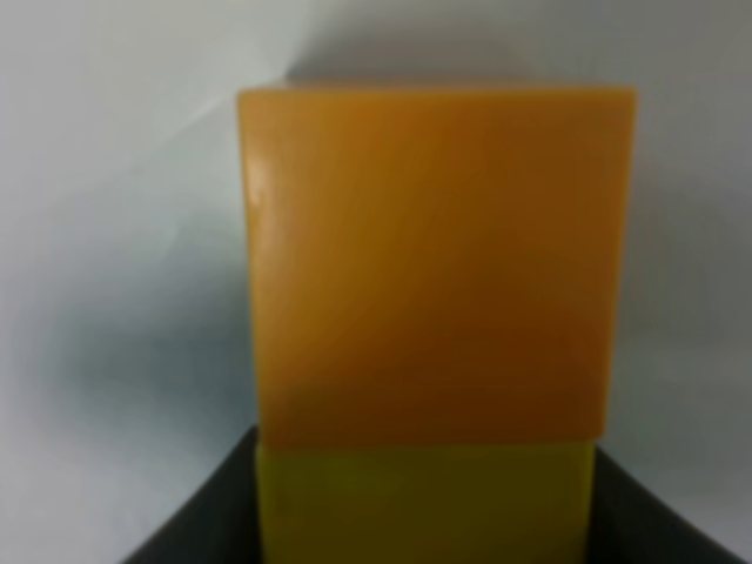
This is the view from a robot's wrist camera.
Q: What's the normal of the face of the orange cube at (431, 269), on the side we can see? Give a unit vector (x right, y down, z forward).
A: [0.05, 0.30, -0.95]
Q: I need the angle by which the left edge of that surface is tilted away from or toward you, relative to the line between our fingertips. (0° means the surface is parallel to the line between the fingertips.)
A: toward by 1°
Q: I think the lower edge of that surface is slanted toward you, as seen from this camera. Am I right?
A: no
